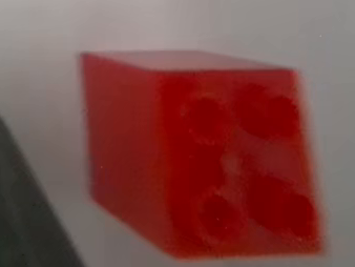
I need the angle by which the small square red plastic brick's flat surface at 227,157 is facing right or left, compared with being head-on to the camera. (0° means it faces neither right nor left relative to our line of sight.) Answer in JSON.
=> {"direction": "right", "degrees": 30}
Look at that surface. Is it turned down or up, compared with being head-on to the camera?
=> Down
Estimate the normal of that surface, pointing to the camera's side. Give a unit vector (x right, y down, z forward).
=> [0.44, 0.17, -0.88]
